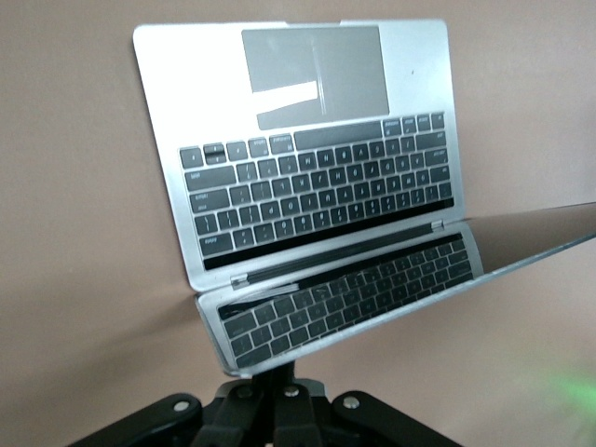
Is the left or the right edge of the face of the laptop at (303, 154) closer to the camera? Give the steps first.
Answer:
Normal (right, down, forward): x=0.36, y=0.09, z=-0.93
Result: the left edge
